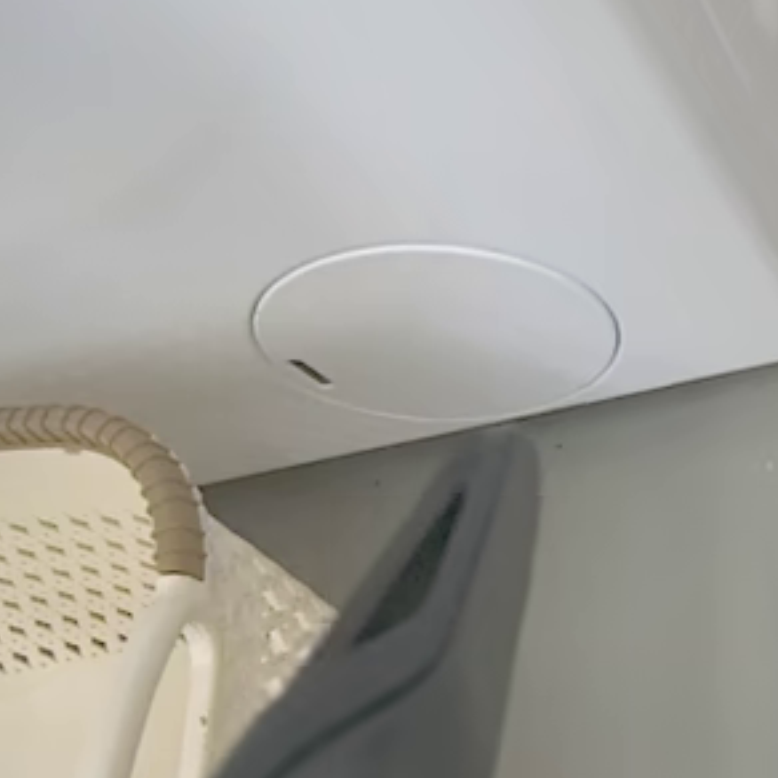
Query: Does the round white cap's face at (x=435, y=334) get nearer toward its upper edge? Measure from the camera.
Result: Yes
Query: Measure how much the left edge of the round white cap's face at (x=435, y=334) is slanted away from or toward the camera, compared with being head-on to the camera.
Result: Away from the camera by 6 degrees
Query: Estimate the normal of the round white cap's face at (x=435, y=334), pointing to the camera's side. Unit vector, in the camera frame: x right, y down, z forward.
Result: (-0.06, 0.90, -0.44)
